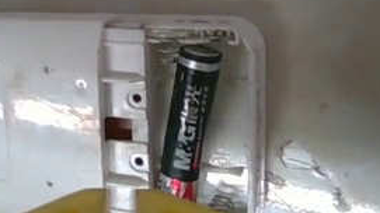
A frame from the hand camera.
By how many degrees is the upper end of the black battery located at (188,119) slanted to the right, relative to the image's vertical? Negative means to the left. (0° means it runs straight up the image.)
12
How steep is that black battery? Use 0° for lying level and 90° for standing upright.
2°
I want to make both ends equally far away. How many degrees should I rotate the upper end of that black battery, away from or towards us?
Turn it 22° away from us
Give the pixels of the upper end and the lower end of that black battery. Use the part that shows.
(203,45) and (172,196)
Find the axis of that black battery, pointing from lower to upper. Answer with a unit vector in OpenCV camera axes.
[0.20, -0.92, -0.35]
